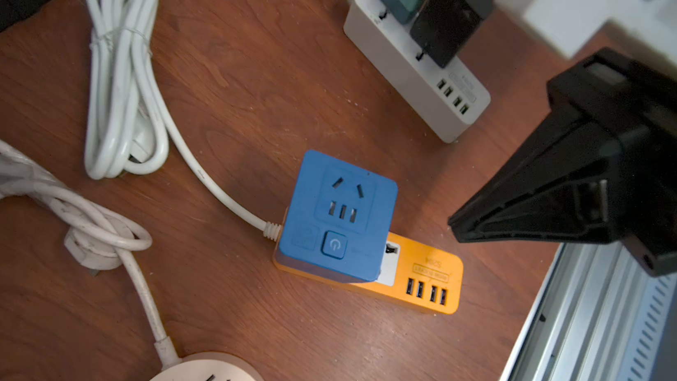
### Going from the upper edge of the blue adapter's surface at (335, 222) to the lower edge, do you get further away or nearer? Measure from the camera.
Nearer

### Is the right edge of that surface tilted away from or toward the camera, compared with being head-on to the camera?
Away

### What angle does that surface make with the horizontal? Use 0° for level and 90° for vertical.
5°

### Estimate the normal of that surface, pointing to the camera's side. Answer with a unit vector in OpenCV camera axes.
(0.19, -0.35, -0.92)

